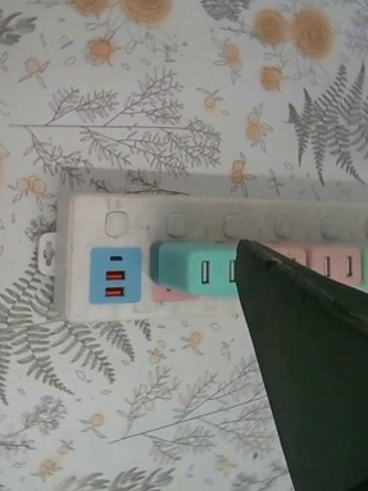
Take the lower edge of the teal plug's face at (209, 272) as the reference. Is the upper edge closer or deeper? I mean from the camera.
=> closer
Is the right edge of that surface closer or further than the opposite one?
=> further
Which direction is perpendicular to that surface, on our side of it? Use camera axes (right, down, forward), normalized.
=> (0.52, 0.11, -0.85)
